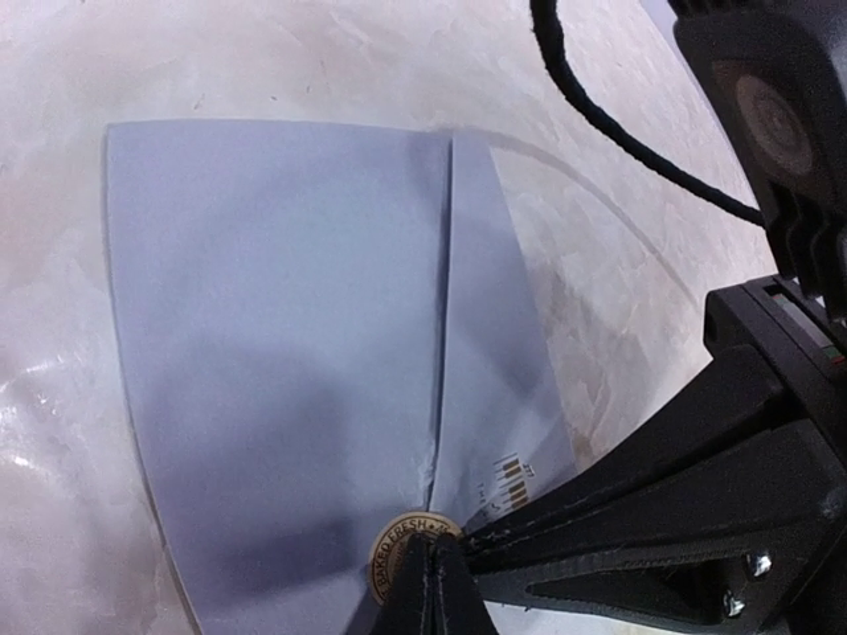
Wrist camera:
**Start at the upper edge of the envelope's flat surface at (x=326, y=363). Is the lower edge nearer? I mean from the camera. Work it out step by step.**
Normal (right, down, forward): [0.54, -0.24, -0.80]
Result: yes

